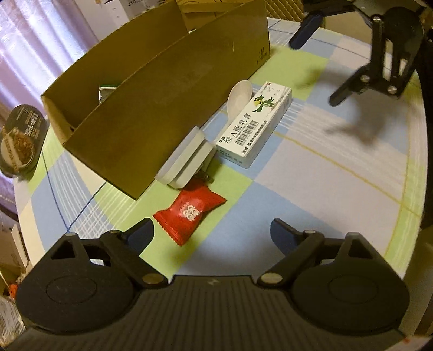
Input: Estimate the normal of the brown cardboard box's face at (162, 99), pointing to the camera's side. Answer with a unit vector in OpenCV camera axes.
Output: [0.77, 0.49, -0.42]
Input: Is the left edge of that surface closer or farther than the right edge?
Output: closer
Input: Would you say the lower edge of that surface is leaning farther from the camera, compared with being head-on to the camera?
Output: yes
